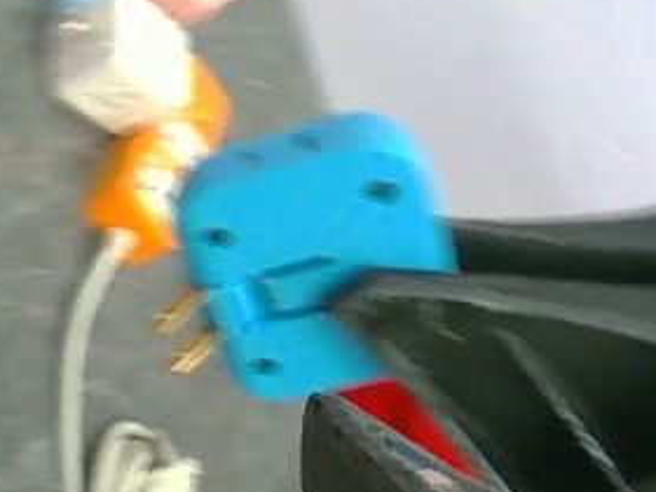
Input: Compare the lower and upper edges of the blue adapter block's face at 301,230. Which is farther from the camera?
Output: lower
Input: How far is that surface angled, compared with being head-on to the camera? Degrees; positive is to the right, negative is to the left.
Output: 6
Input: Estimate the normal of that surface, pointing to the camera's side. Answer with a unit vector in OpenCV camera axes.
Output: x=0.12, y=0.50, z=-0.86
